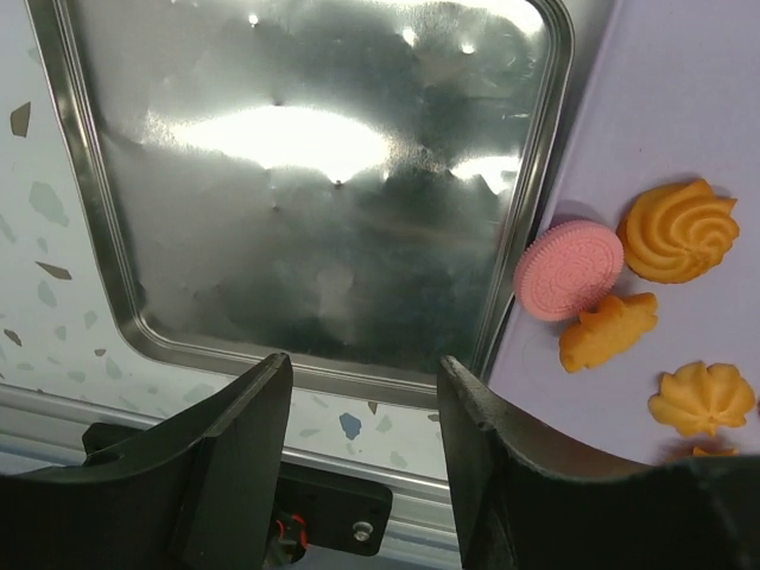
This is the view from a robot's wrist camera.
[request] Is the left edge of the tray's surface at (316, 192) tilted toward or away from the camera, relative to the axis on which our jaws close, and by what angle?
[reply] Away from the camera by 8 degrees
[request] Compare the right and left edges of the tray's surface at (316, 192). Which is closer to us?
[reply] The right edge
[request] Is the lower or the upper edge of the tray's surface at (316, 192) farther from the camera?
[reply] The lower edge
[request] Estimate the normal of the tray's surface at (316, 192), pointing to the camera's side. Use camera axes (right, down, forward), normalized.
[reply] [-0.14, 0.52, -0.85]
